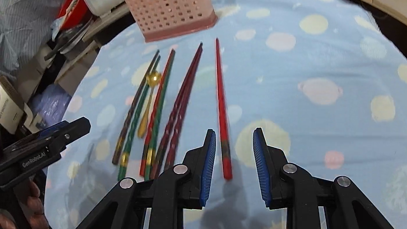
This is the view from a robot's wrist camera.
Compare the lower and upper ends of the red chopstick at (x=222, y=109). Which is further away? upper
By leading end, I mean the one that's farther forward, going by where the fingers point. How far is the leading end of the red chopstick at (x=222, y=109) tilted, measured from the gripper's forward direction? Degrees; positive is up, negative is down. 31
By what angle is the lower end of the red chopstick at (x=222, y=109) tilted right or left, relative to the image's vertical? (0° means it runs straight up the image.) right by 5°
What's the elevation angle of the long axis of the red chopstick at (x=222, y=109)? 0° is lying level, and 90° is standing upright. 1°
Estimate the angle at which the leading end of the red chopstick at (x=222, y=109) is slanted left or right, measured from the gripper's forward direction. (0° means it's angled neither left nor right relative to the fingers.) left by 7°
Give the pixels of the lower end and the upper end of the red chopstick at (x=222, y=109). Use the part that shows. (x=228, y=180) and (x=216, y=38)
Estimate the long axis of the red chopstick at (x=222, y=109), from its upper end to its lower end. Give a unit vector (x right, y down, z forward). x=0.00, y=0.80, z=-0.60
